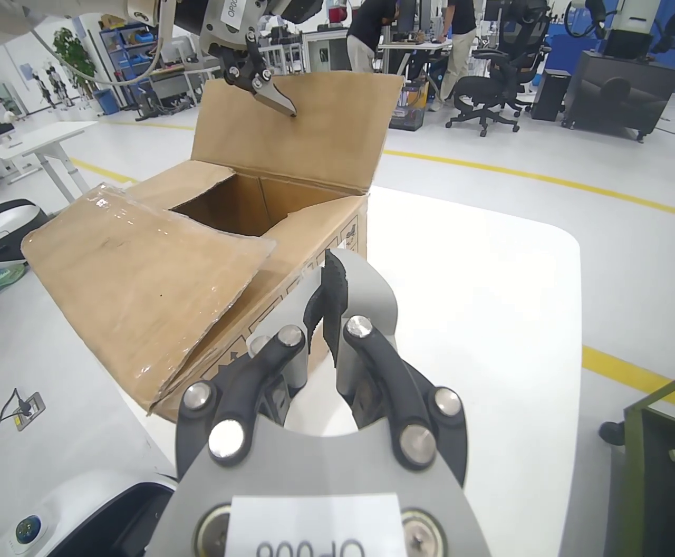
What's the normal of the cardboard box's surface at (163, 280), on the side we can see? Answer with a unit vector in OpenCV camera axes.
x=-0.15, y=-0.57, z=-0.80
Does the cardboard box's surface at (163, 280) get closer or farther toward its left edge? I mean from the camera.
Farther
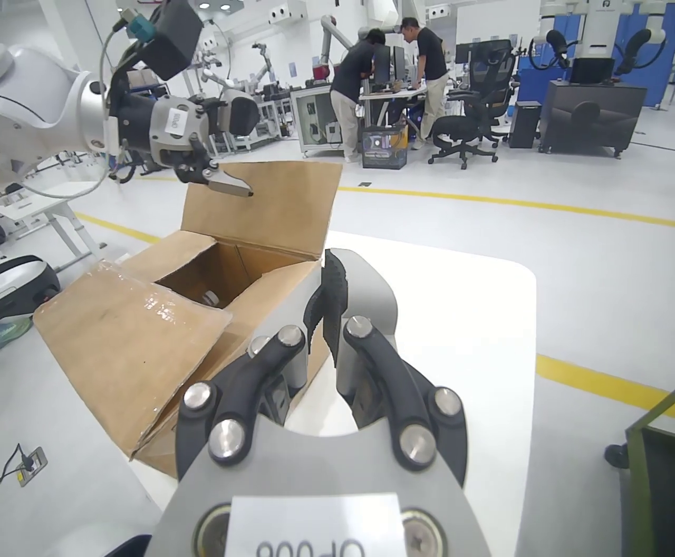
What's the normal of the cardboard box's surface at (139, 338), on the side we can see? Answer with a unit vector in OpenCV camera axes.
x=-0.19, y=-0.69, z=-0.70
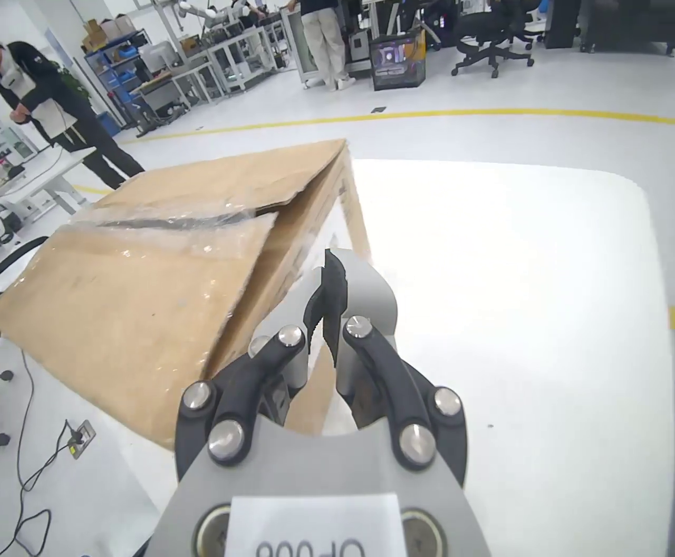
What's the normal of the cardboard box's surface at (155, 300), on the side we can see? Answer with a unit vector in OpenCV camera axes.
x=-0.27, y=-0.54, z=-0.80
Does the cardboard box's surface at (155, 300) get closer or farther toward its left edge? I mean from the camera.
Farther
